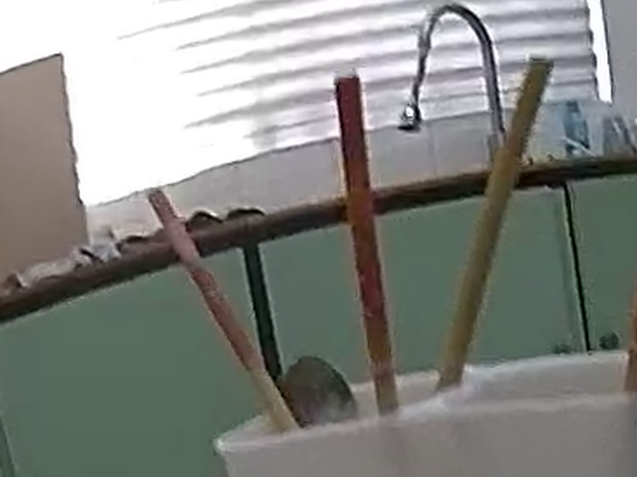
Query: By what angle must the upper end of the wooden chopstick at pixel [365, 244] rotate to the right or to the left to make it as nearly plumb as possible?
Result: turn it 2 degrees left
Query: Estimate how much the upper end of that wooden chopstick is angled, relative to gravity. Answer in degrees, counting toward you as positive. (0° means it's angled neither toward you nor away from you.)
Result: 25
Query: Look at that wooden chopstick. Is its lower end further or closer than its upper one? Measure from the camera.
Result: further
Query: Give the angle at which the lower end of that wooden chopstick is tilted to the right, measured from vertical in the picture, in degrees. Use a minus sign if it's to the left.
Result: 7
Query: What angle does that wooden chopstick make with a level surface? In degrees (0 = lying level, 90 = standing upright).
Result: 65 degrees
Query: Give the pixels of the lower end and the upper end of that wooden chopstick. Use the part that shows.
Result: [389, 414] and [346, 74]
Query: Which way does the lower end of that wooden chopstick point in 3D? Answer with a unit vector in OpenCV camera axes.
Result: [0.17, 0.90, 0.40]
